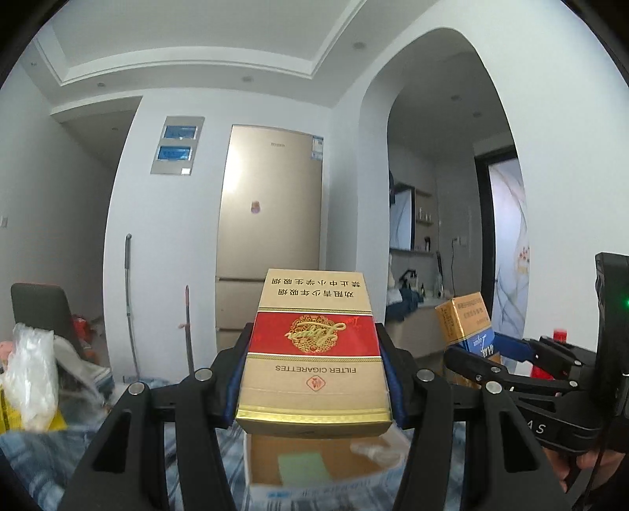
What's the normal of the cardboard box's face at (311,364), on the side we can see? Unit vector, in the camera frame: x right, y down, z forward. (0.02, -0.84, -0.54)
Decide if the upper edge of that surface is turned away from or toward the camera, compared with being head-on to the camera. Away from the camera
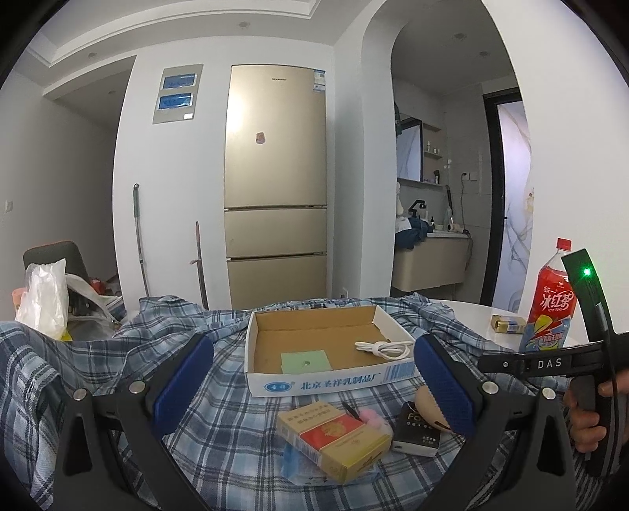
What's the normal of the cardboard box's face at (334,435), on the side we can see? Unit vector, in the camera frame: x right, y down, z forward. (0.07, -1.00, 0.01)
